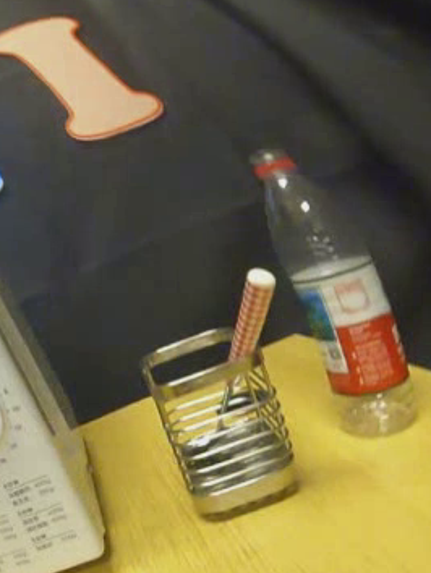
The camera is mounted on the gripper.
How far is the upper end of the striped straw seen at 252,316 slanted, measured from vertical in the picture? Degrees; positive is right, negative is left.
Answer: 17
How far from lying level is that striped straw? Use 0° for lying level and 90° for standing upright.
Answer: 49°.
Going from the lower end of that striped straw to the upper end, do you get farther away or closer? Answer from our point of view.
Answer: Closer.
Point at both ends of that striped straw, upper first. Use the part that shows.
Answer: 265,269 and 237,362
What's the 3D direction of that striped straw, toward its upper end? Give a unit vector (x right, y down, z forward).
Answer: x=0.17, y=-0.80, z=-0.58
